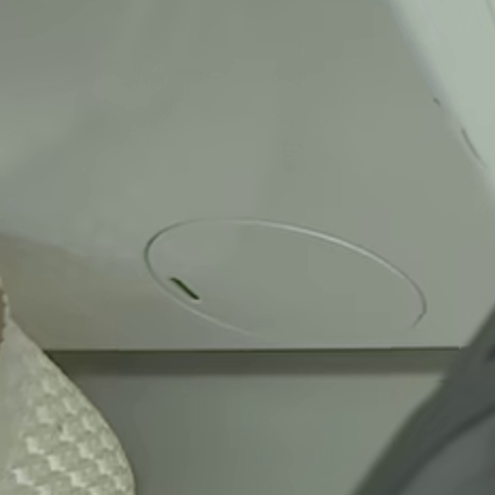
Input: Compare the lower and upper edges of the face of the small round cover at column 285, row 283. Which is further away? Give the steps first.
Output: Normal (right, down, forward): (-0.29, 0.84, -0.46)
Result: The lower edge.
